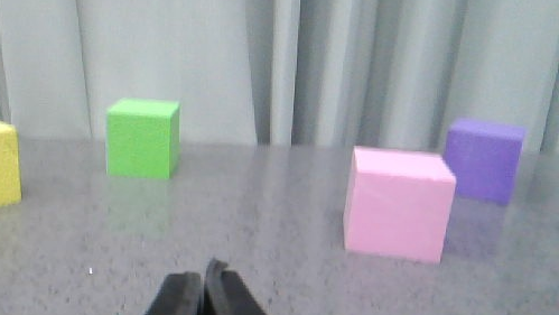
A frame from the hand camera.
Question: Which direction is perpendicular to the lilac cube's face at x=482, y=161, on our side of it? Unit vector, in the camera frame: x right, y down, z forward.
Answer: x=-0.43, y=0.21, z=-0.88

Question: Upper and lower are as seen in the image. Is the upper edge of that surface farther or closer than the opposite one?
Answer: Closer

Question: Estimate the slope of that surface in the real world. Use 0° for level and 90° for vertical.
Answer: 90 degrees

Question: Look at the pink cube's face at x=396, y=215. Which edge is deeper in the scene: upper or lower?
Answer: Lower

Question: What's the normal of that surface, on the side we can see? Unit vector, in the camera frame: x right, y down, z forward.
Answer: x=-0.11, y=0.26, z=-0.96

